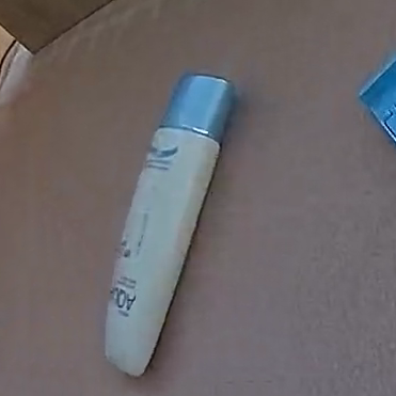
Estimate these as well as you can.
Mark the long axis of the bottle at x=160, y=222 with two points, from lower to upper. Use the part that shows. x=124, y=374 and x=211, y=74
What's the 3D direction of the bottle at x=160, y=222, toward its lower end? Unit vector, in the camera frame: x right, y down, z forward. [-0.31, 0.95, -0.10]
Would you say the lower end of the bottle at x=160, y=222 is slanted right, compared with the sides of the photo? No.
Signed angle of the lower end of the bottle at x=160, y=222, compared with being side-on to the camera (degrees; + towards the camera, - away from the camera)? 3
